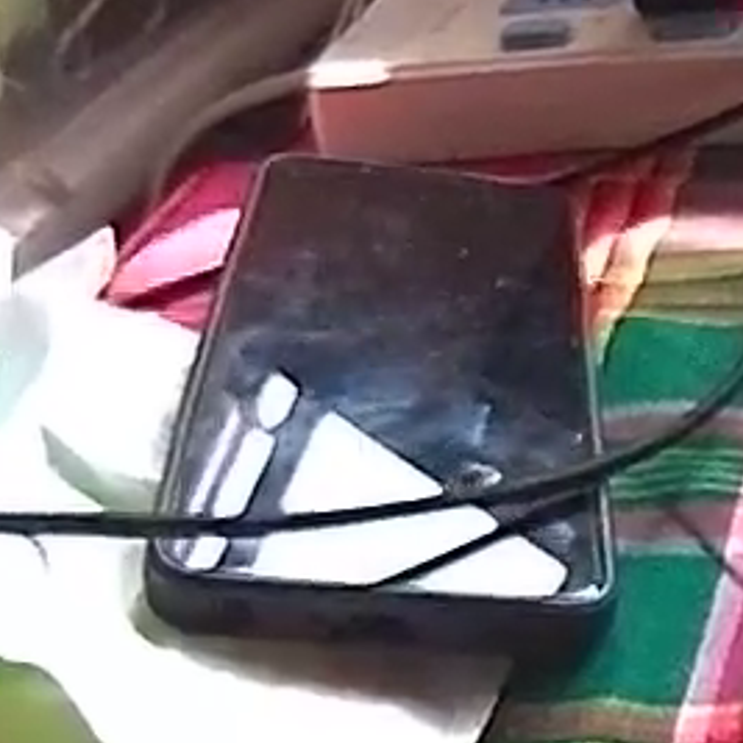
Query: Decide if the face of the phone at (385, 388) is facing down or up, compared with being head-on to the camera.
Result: up
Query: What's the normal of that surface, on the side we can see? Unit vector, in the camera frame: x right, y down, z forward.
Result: x=0.11, y=-0.86, z=-0.49
